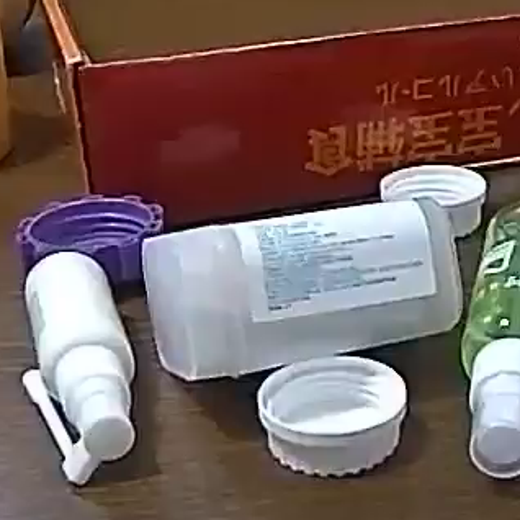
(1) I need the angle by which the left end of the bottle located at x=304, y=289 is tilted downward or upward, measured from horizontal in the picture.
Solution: downward by 14°
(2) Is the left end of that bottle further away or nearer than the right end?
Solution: nearer
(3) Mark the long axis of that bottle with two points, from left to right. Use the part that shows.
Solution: x=151, y=326 and x=456, y=252
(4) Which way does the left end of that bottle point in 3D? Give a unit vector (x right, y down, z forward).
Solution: x=-0.95, y=0.22, z=-0.21
